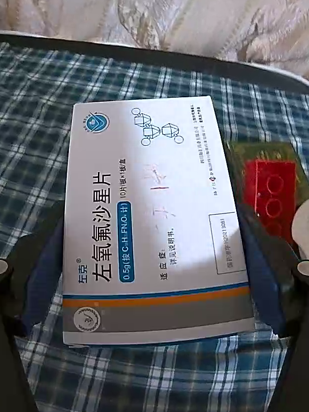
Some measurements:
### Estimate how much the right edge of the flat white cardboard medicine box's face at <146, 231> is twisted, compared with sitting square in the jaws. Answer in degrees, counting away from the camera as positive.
-1

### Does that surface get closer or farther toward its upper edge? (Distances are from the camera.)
Farther

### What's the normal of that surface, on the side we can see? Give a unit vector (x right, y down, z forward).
[0.00, -0.38, -0.93]

